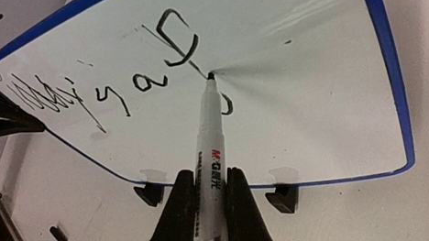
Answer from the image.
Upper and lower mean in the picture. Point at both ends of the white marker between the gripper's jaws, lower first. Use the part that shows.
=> x=209, y=240 and x=212, y=73
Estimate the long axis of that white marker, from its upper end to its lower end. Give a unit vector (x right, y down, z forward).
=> (0.00, 0.62, -0.78)
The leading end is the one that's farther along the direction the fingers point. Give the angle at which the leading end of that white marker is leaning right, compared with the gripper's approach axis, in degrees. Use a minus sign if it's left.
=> 1
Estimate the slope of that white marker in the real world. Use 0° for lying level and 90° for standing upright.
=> 27 deg
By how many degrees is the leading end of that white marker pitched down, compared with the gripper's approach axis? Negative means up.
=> 5
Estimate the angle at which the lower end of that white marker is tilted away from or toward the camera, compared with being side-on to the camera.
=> 49 deg toward
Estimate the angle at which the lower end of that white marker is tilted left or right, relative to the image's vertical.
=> 1 deg left
